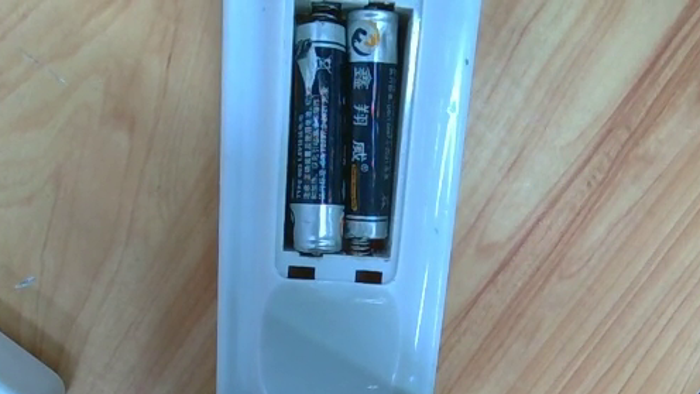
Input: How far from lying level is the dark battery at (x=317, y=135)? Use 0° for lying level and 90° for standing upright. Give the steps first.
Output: Ends: upper (x=320, y=3); lower (x=314, y=253)
Axis, lower to upper (right, down, forward): x=0.03, y=-1.00, z=-0.03
Up: x=0.12, y=0.06, z=-0.99
Result: 2 deg
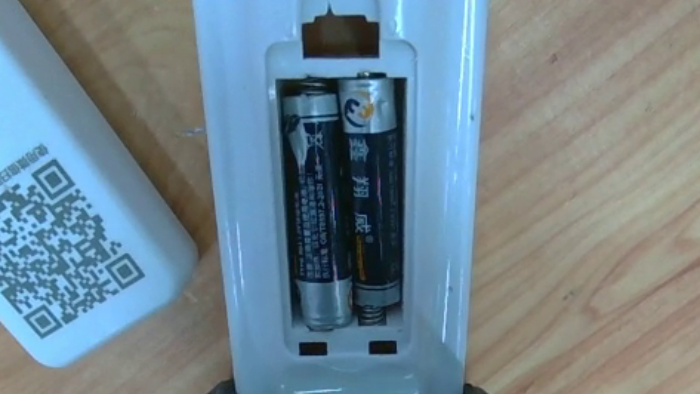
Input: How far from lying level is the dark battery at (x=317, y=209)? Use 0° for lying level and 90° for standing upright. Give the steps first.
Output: Ends: upper (x=308, y=80); lower (x=326, y=330)
Axis, lower to upper (right, down, forward): x=-0.05, y=-0.98, z=-0.19
Up: x=0.02, y=0.23, z=-0.97
Result: 2 deg
